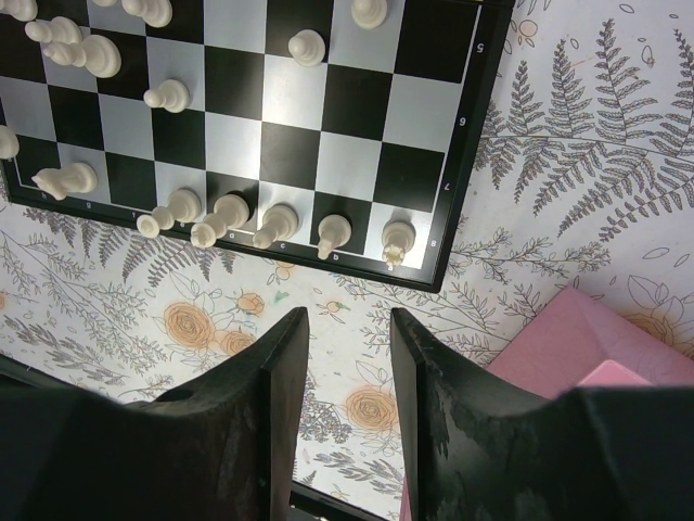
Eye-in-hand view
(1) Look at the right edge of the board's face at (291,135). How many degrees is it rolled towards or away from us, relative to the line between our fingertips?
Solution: towards by 11°
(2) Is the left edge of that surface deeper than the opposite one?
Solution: yes
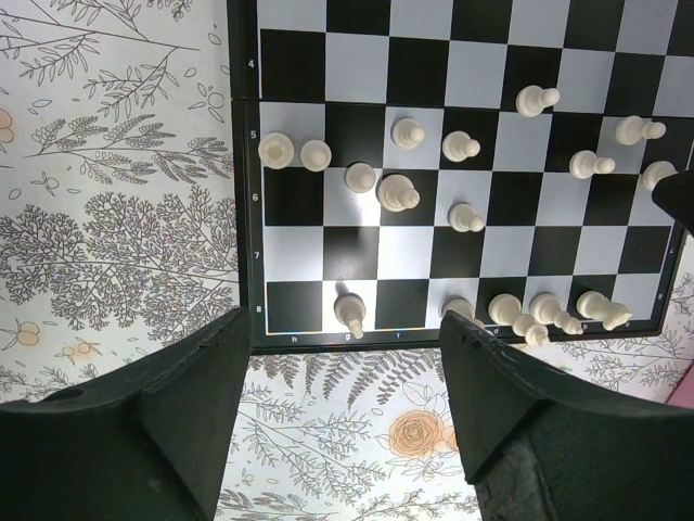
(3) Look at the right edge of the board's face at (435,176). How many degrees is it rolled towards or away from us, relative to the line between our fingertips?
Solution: away by 8°
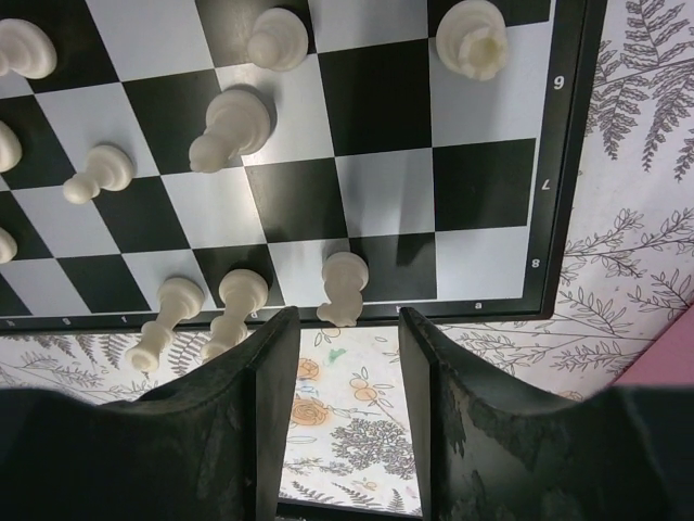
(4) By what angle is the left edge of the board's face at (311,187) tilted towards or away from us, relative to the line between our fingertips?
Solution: away by 6°
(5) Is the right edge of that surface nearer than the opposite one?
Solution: yes
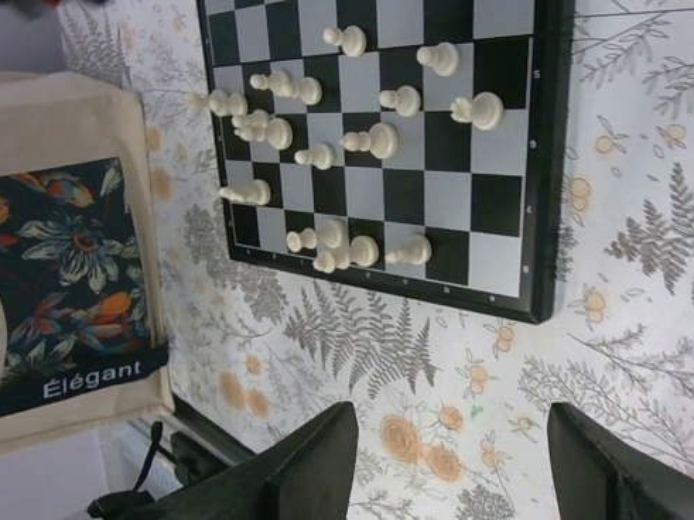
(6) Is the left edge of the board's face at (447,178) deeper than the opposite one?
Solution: yes
